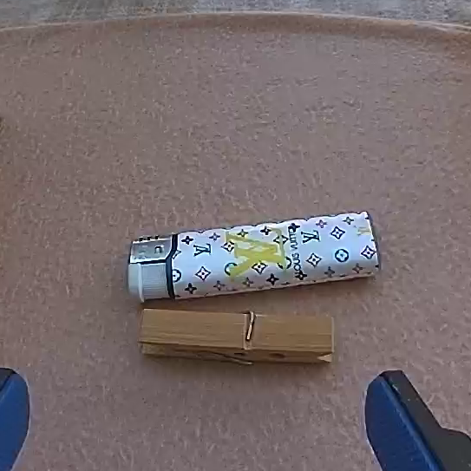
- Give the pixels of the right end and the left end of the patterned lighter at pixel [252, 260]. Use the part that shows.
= [377, 240] and [127, 278]
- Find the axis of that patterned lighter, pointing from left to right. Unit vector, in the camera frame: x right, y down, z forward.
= x=0.99, y=-0.15, z=-0.03
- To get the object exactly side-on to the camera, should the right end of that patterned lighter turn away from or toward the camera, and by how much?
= turn it 1° away from the camera
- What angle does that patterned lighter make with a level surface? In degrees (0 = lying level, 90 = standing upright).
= 1°
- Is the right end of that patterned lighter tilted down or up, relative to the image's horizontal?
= up
